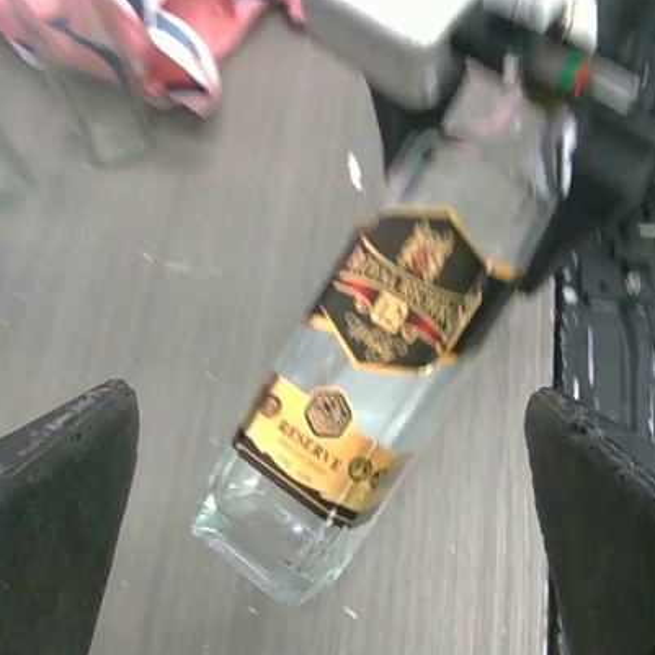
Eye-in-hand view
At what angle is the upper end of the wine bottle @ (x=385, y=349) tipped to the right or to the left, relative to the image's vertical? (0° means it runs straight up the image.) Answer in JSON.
{"direction": "right", "degrees": 31}
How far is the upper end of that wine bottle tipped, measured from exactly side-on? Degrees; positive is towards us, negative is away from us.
6
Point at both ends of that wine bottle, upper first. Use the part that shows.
(x=523, y=119) and (x=246, y=580)
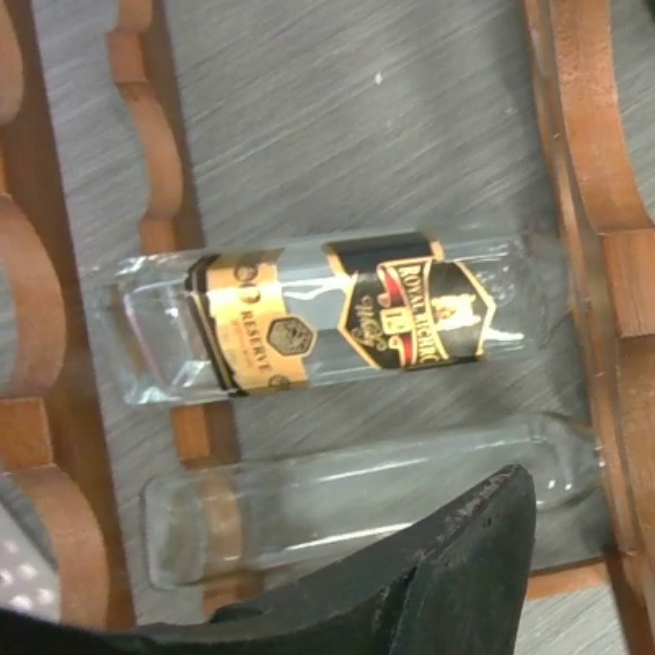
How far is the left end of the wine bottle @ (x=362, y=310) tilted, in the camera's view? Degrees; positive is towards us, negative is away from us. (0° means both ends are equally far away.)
-9
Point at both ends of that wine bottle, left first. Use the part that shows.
(x=102, y=343) and (x=568, y=284)
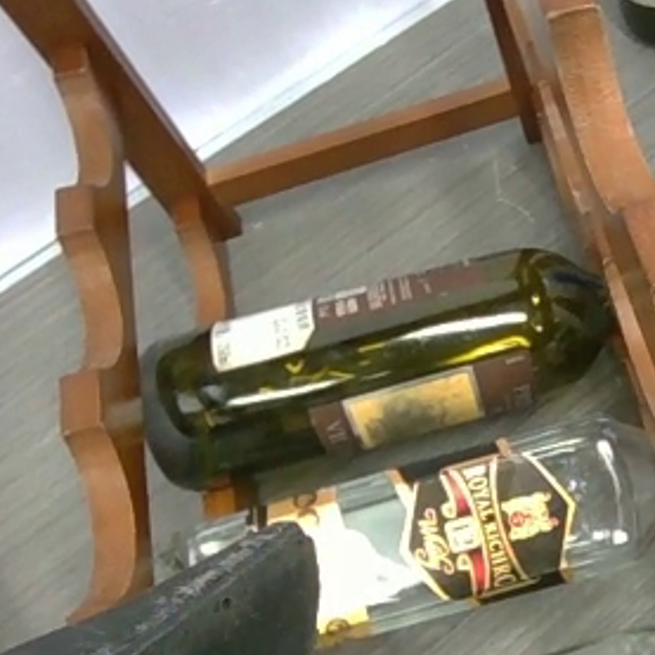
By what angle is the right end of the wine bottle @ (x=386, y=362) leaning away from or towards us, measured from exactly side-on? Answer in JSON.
{"direction": "towards", "degrees": 3}
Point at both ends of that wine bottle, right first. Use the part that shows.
(x=610, y=298) and (x=142, y=431)
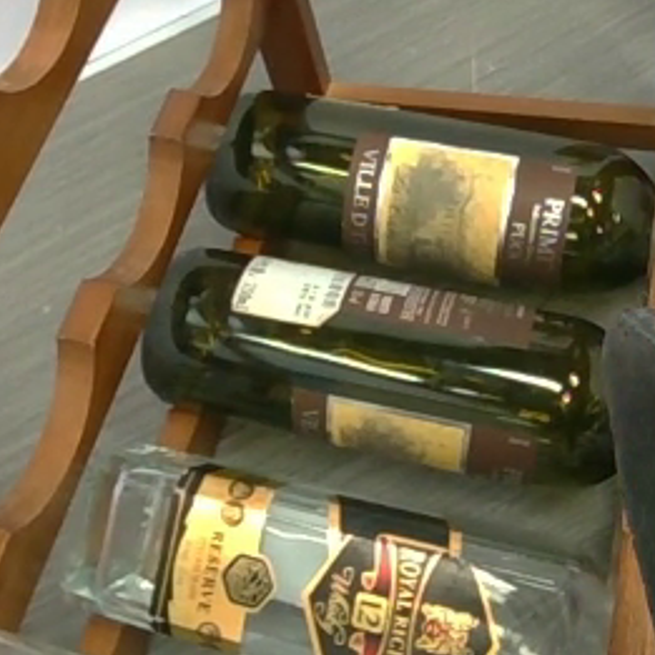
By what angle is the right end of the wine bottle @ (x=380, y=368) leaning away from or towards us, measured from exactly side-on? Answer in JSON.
{"direction": "towards", "degrees": 7}
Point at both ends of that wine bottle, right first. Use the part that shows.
(x=621, y=429) and (x=150, y=310)
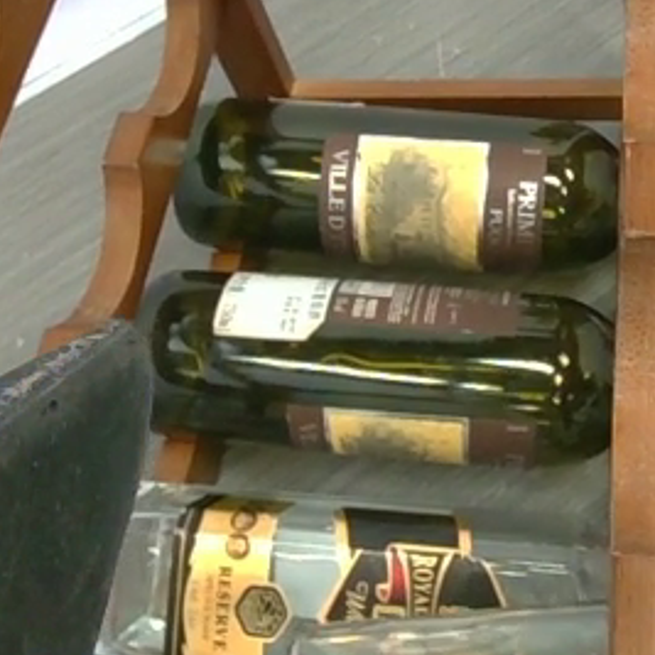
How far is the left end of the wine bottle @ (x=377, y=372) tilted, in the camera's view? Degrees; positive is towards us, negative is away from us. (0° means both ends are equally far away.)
-8
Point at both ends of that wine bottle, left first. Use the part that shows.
(x=134, y=349) and (x=613, y=393)
